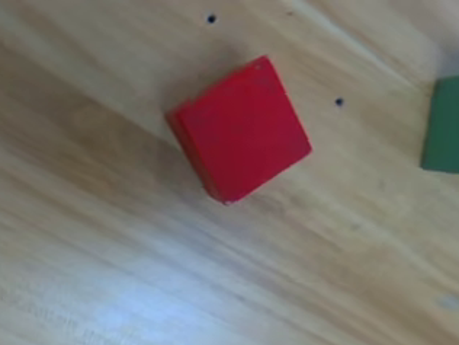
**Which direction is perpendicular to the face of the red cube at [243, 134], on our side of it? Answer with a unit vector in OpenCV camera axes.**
(0.21, 0.06, -0.98)

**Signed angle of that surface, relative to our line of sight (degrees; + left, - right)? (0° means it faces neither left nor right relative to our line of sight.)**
-13

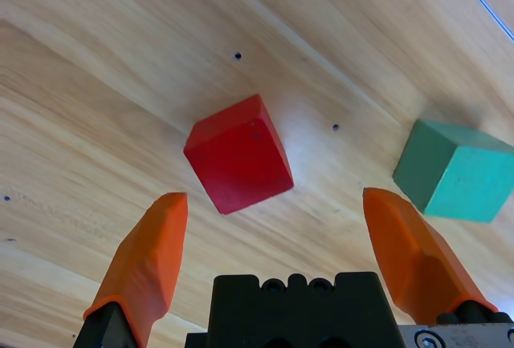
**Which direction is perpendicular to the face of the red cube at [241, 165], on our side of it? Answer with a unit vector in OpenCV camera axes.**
(0.02, 0.45, -0.89)

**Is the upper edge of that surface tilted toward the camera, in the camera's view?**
yes

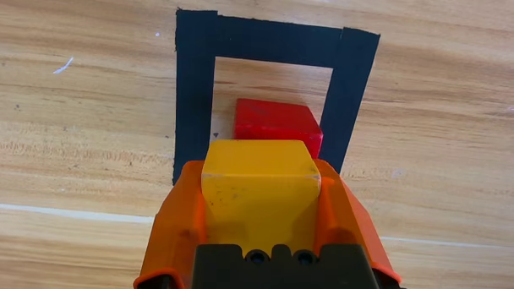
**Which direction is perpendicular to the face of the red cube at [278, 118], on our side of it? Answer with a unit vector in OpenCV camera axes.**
(0.12, -0.90, -0.43)

